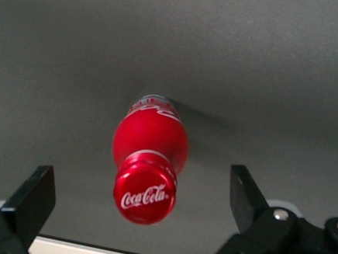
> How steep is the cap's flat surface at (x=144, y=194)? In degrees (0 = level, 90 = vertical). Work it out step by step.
Normal (right, down, forward): x=0.04, y=0.23, z=-0.97
Up: x=0.03, y=0.24, z=-0.97
Result: 1°.
